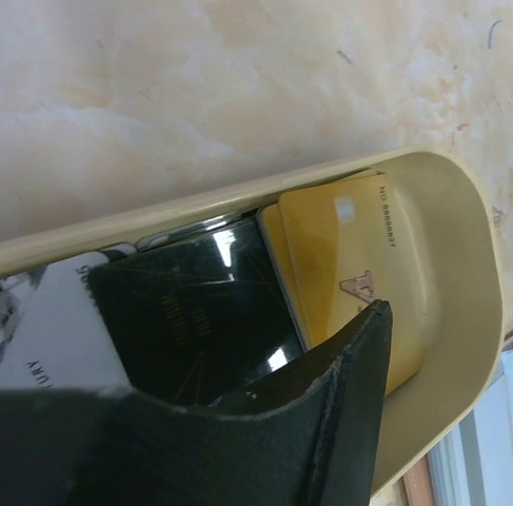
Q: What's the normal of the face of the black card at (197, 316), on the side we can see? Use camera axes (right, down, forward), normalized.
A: (0.39, 0.06, -0.92)
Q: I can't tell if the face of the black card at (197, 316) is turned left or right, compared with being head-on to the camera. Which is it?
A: Right
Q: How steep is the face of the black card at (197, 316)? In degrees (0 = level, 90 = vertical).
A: 3 degrees
